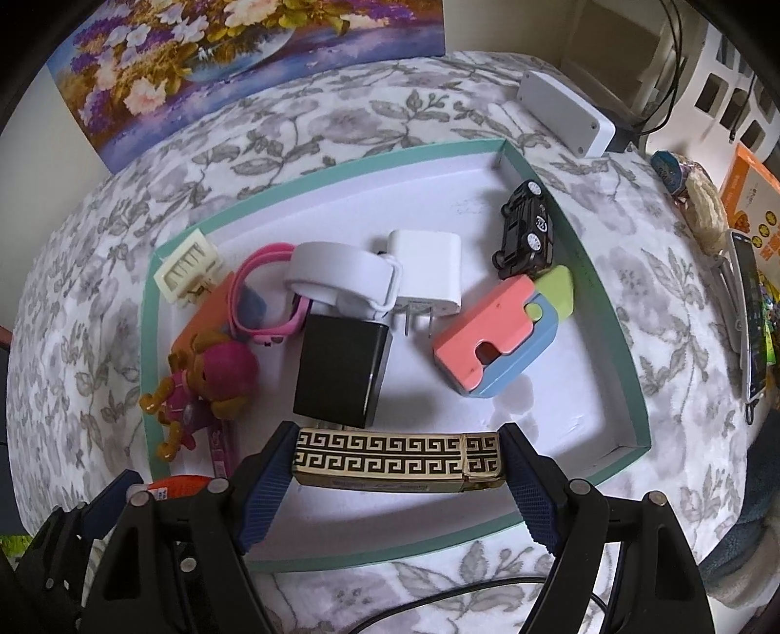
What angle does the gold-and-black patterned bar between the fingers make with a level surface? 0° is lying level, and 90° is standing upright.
4°.
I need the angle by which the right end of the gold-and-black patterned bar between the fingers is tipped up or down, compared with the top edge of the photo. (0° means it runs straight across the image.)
1° down.
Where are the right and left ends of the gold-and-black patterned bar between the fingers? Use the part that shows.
column 503, row 460 and column 293, row 457
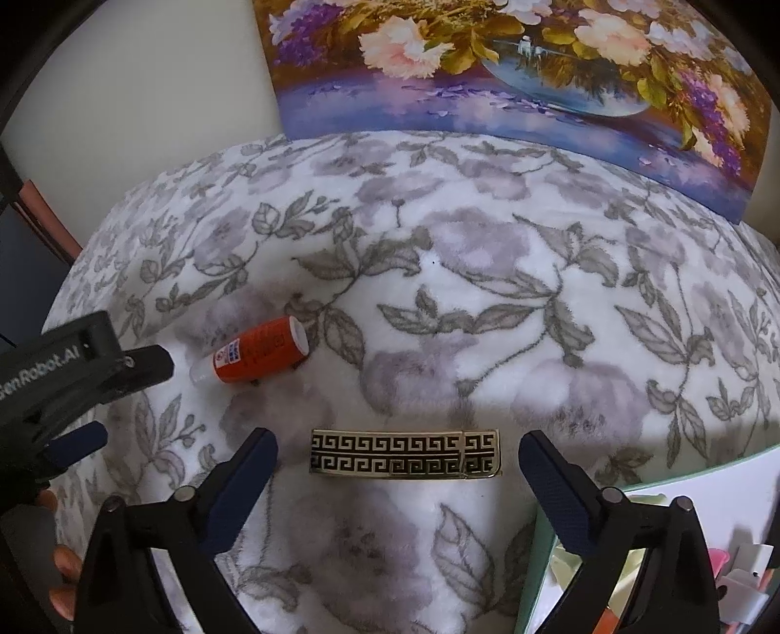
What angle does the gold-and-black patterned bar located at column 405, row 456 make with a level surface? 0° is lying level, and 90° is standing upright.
0°.
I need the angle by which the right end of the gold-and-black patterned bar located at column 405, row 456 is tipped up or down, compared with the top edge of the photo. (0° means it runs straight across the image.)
1° down.
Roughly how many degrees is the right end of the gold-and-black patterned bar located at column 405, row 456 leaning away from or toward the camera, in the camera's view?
7° toward.
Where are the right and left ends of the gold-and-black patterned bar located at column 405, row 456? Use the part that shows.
column 500, row 455 and column 310, row 451
